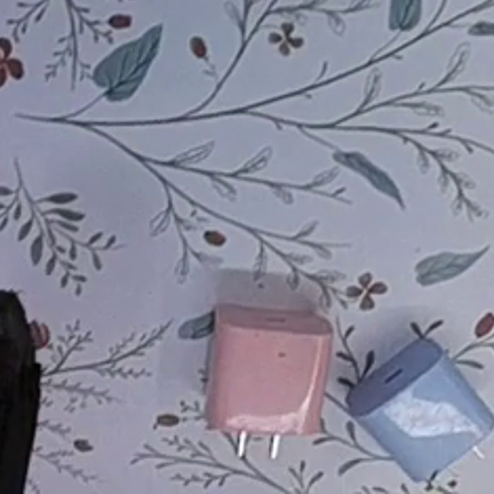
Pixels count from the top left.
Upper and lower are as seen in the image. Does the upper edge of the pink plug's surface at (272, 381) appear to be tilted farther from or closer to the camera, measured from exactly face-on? closer to the camera
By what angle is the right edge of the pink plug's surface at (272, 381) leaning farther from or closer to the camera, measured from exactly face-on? 8 deg farther from the camera
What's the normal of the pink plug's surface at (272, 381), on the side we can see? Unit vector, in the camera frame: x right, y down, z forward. [0.09, 0.22, -0.97]
